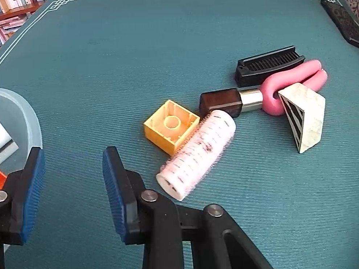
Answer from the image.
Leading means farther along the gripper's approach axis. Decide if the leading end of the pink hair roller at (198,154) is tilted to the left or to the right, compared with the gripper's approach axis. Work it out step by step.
Ends: upper (228,114); lower (166,192)
Axis, lower to upper (right, down, forward): x=0.60, y=-0.65, z=0.47
Fingers: x=-0.44, y=-0.41, z=0.80
Result: Right
